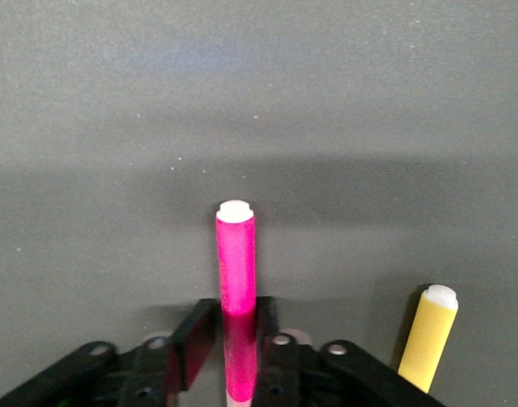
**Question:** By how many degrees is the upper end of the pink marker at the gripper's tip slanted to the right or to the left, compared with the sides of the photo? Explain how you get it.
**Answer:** Ends: upper [233, 200]; lower [243, 406]
Result: 3° left

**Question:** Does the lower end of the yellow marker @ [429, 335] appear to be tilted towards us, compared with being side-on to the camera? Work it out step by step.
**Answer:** Ends: lower [413, 386]; upper [444, 286]
Axis, upper to lower (right, down, forward): x=-0.10, y=0.95, z=0.28
Result: No

